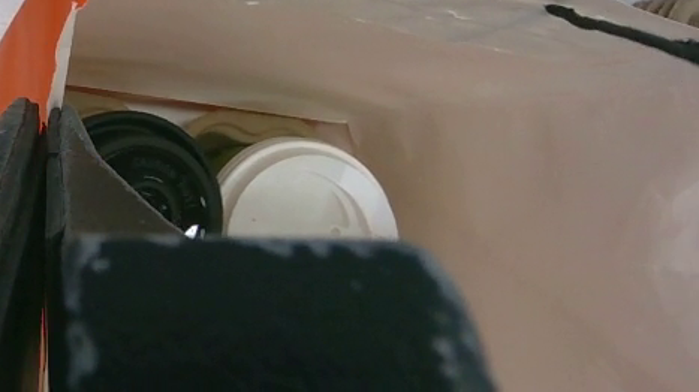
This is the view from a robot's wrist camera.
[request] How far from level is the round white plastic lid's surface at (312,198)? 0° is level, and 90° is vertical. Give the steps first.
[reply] Normal (right, down, forward): (0.53, 0.14, -0.84)
Up: (0.57, 0.07, -0.82)
Result: 4 degrees
